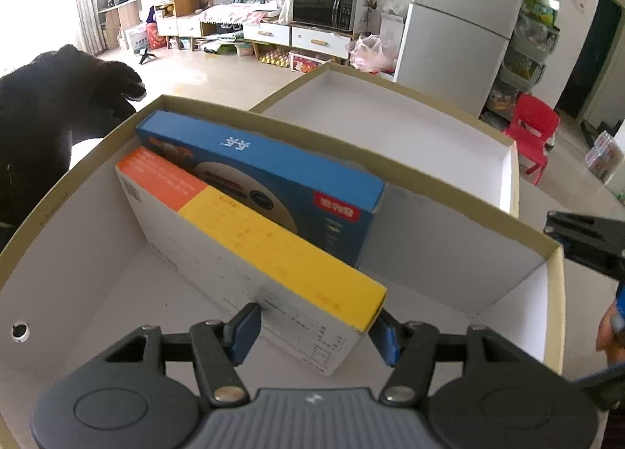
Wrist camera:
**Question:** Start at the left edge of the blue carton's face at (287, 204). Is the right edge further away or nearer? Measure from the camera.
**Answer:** nearer

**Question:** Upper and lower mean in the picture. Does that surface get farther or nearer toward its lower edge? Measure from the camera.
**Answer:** farther

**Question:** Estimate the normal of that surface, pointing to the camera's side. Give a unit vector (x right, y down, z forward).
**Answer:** [-0.45, 0.67, -0.59]

